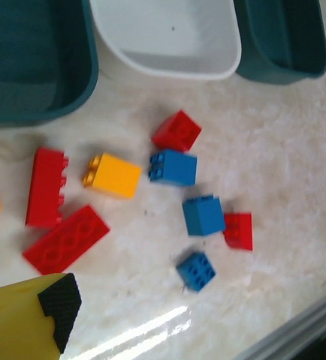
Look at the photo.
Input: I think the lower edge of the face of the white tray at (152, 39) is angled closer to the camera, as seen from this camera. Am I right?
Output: Yes
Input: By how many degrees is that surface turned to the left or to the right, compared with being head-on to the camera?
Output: 29 degrees to the right
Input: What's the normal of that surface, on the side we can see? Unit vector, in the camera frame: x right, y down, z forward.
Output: [0.44, -0.13, -0.89]
